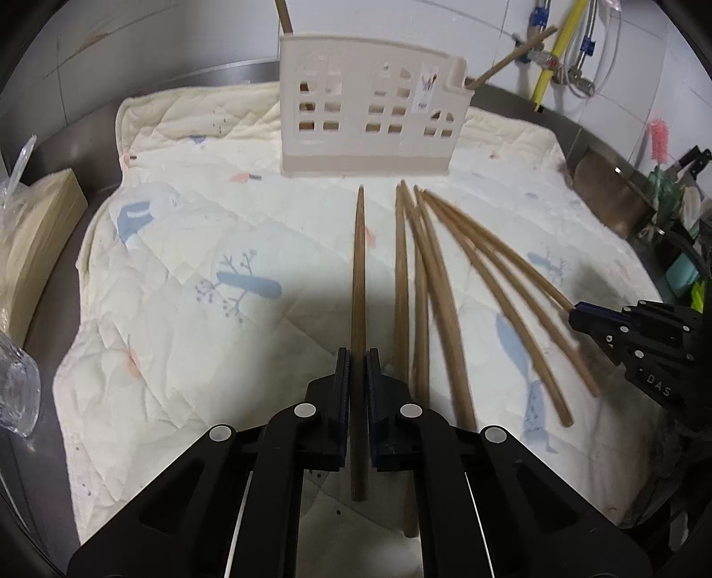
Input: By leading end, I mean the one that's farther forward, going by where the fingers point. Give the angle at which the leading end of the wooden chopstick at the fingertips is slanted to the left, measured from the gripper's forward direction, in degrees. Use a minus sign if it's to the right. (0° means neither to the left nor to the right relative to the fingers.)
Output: -1
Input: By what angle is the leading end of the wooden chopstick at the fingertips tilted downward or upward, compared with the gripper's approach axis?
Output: 35° up
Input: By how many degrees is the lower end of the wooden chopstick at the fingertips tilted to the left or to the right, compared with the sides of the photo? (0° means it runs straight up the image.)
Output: 0°
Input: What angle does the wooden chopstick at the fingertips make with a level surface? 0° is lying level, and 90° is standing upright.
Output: 2°
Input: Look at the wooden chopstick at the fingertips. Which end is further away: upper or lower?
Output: Upper
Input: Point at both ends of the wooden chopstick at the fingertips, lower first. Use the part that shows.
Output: (357, 501) and (359, 186)
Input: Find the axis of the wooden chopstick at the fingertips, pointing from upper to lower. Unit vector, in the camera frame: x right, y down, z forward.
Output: (-0.01, 0.77, -0.64)
